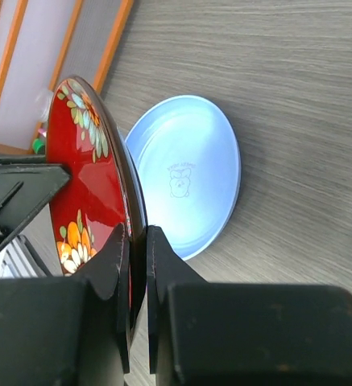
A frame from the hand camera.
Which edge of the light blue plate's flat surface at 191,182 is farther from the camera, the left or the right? the left edge
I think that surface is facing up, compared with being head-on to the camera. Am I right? yes
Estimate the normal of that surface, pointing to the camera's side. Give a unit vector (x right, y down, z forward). x=-0.68, y=-0.08, z=-0.72
